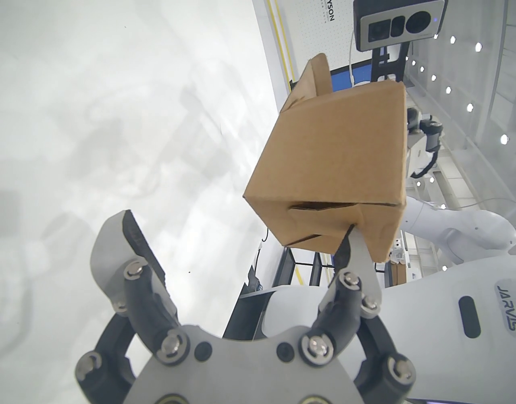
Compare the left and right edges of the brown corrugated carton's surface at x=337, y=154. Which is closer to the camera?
the right edge

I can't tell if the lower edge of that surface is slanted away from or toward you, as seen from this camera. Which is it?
toward me

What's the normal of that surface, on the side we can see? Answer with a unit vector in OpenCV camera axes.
x=-0.43, y=-0.51, z=-0.75

